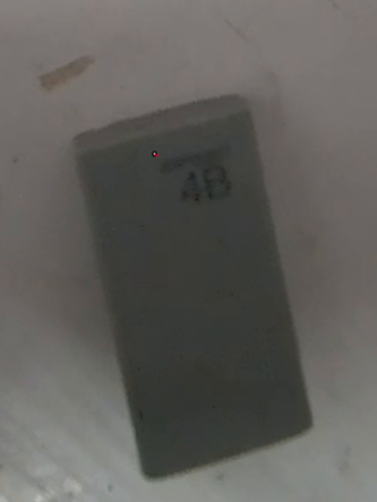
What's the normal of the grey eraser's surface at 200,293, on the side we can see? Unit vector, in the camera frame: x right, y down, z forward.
x=0.13, y=0.37, z=-0.92
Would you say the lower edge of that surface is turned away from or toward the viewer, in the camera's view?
Away from the viewer.
